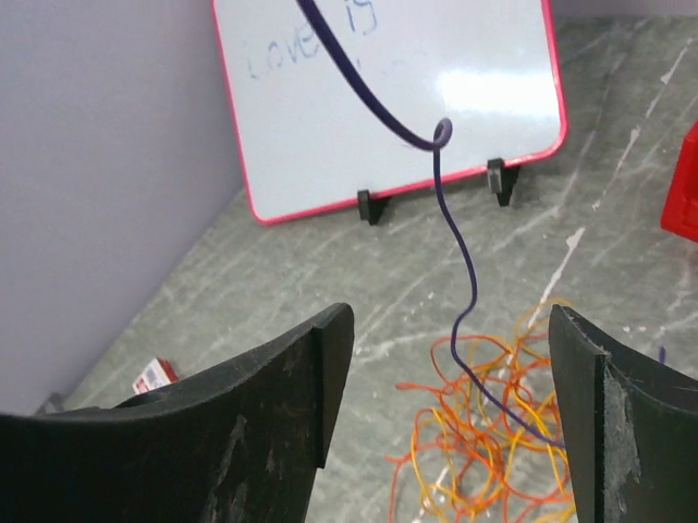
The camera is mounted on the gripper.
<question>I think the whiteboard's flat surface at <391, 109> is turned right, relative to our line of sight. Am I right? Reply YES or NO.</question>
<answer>NO</answer>
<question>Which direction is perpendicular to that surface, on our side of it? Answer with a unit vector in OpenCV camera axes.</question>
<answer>[-0.68, 0.14, -0.72]</answer>
